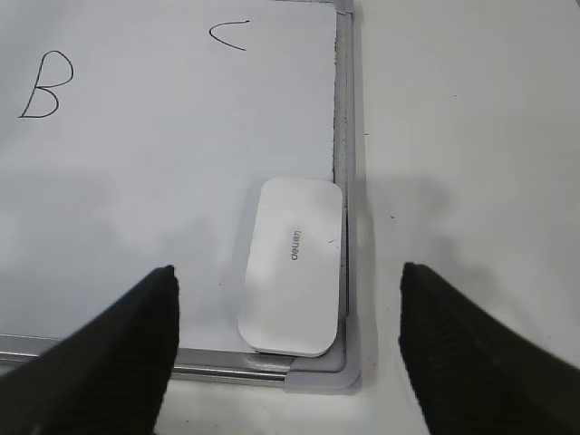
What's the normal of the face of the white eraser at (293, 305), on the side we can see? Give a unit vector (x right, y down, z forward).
[-0.03, -0.44, -0.90]

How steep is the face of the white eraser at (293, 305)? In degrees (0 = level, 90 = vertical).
7°

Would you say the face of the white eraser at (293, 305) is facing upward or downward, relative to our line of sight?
up

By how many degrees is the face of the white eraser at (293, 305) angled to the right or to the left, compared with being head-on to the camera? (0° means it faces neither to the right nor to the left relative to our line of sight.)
left by 1°

